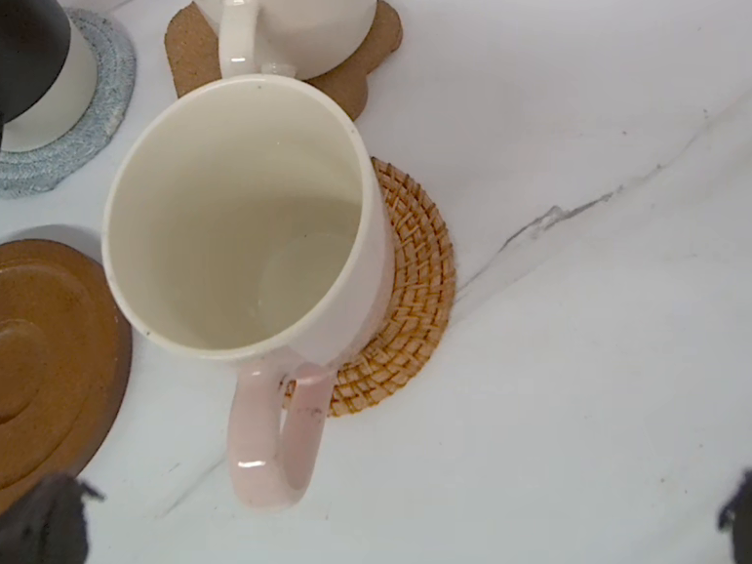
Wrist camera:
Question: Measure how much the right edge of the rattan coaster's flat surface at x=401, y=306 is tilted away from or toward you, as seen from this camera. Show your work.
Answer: Normal (right, down, forward): (-0.17, -0.26, -0.95)
Result: toward by 8 degrees

